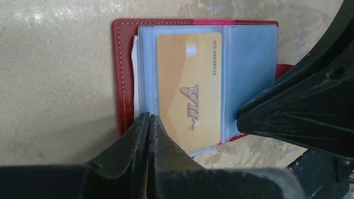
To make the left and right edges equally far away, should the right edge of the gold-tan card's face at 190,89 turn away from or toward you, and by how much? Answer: turn it 38° toward me
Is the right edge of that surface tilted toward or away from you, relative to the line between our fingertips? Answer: away from me
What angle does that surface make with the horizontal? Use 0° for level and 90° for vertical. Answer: 2°
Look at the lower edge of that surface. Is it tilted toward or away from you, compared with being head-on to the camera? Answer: away from me
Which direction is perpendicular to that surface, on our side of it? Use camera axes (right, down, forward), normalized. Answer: x=0.57, y=0.20, z=-0.80
